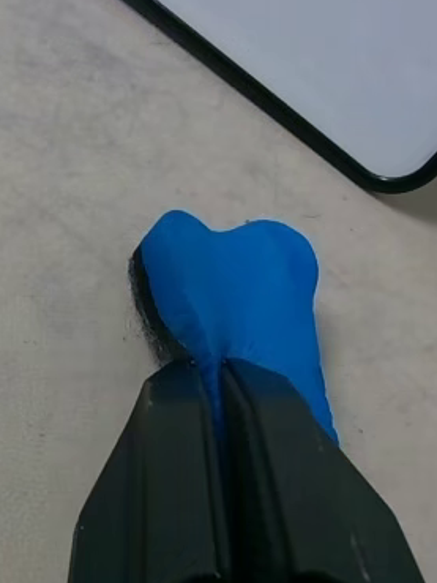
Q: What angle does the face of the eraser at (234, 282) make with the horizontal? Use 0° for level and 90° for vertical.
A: 9 degrees
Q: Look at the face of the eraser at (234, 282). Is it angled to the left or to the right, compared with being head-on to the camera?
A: right
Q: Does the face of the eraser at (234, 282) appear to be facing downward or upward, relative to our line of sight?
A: up
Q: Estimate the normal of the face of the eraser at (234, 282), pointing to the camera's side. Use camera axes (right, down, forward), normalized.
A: (0.30, -0.66, -0.69)
